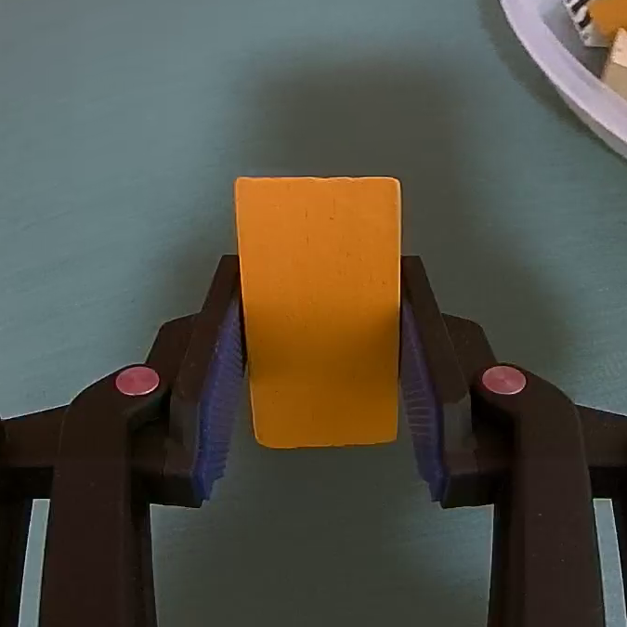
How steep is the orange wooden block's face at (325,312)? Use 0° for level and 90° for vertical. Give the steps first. Normal (right, down, forward): x=-0.01, y=0.43, z=-0.90
Up: x=-0.09, y=-0.43, z=-0.90
Result: 51°
